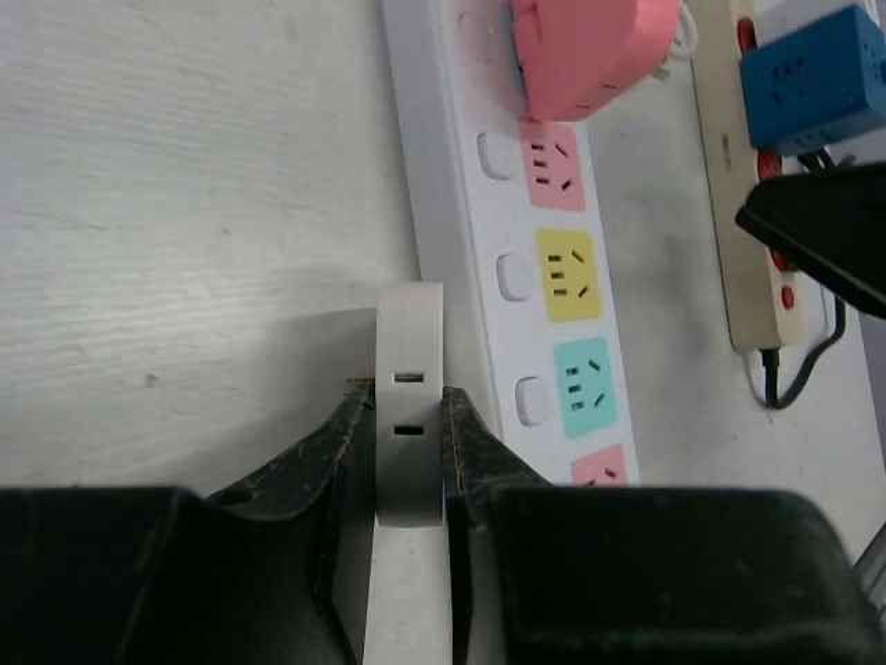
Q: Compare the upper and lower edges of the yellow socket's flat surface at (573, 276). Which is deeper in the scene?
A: upper
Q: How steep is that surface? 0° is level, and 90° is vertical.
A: 2°
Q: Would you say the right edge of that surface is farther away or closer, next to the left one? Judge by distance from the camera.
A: farther away
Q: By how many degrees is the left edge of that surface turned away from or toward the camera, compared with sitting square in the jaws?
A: toward by 38°
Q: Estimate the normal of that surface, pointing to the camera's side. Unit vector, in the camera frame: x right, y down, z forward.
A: [0.62, -0.12, -0.78]
